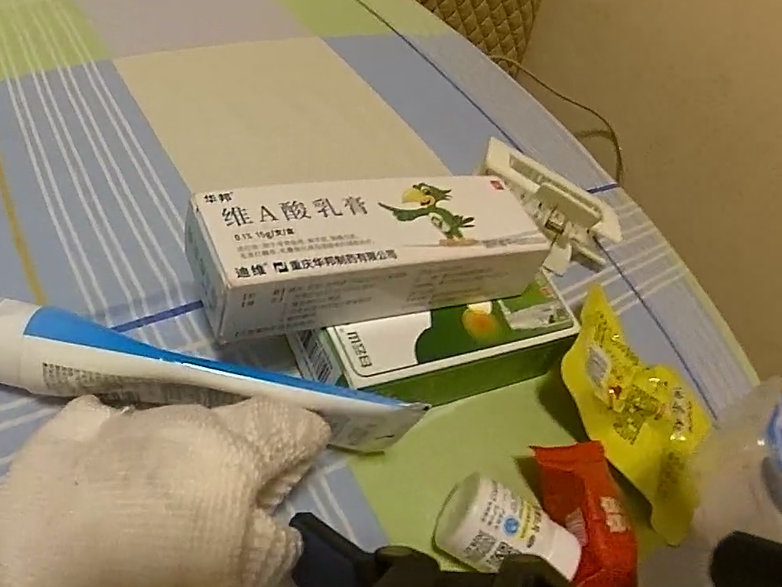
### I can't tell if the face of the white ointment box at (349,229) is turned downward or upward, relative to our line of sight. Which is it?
upward

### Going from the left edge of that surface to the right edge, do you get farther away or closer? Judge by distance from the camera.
farther away

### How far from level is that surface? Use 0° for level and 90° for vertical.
3°

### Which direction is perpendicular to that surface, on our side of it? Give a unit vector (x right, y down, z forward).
[0.35, -0.62, -0.70]

